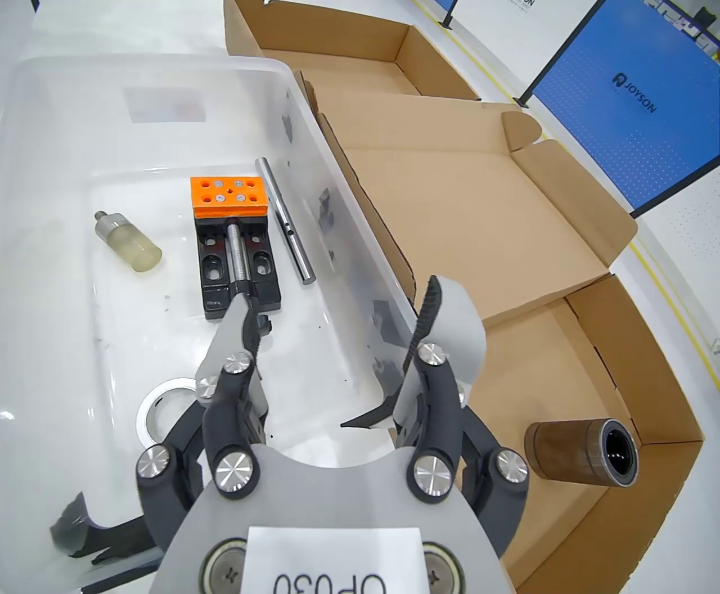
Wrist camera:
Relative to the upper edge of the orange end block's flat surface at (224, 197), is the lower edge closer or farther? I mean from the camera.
closer
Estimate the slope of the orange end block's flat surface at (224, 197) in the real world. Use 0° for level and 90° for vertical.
3 degrees
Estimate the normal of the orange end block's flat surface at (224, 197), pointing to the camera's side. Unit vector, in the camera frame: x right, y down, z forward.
(0.34, -0.34, -0.88)
